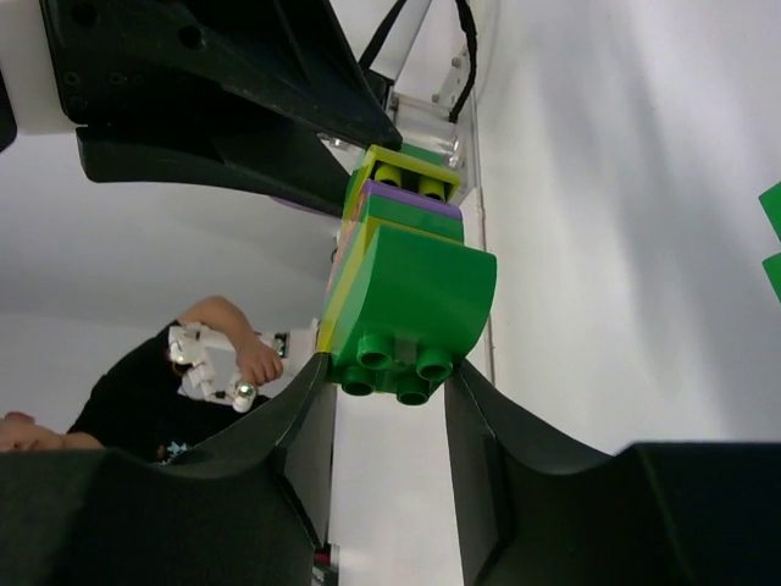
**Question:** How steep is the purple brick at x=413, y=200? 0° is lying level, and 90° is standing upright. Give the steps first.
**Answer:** Ends: right x=463, y=215; left x=363, y=184
Axis, left to right (right, down, forward): (0.96, 0.27, 0.10)
Up: (-0.95, -0.15, -0.28)
Result: 77 deg

